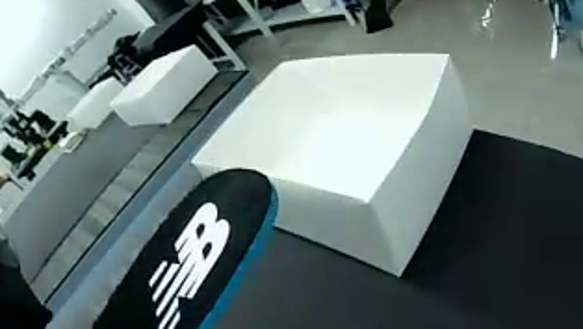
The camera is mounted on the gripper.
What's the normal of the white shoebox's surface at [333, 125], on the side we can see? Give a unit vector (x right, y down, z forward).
x=-0.46, y=-0.71, z=-0.54
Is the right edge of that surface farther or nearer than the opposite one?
nearer
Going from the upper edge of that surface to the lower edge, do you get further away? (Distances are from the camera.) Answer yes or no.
no
